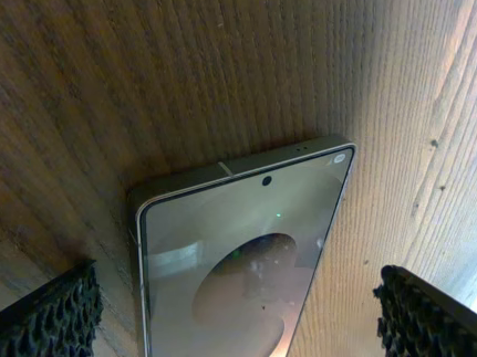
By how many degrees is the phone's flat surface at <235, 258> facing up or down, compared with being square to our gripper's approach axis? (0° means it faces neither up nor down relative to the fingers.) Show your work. Normal (right, down, forward): x=0.55, y=0.53, z=-0.65
Fingers: x=0.02, y=-0.49, z=0.87
Result: 10 degrees down.
